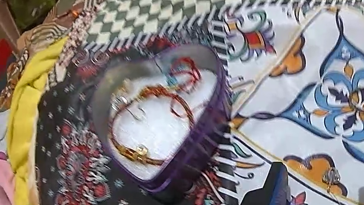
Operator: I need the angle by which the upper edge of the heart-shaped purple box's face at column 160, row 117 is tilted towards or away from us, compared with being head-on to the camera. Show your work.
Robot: Normal (right, down, forward): (-0.33, -0.56, -0.76)
Result: Away by 34°.
